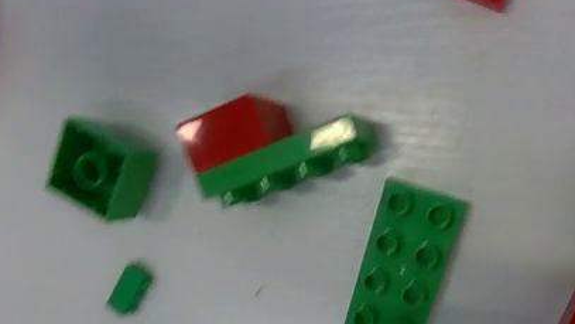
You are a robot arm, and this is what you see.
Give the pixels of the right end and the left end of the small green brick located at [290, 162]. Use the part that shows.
[375, 128] and [204, 197]
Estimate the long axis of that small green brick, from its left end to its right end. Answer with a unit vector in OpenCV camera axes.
x=0.86, y=-0.36, z=-0.37
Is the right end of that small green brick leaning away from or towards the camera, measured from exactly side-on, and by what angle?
22° towards.
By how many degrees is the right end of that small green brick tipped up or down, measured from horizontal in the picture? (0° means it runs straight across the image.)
22° up.
